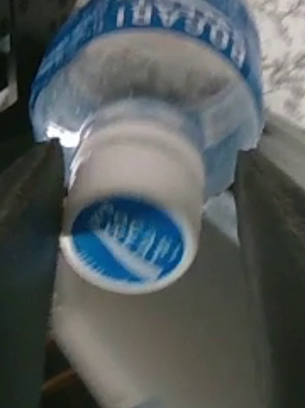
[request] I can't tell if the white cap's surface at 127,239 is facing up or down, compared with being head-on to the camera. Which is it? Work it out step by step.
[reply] Normal (right, down, forward): [-0.09, 0.57, -0.82]
Result: Down
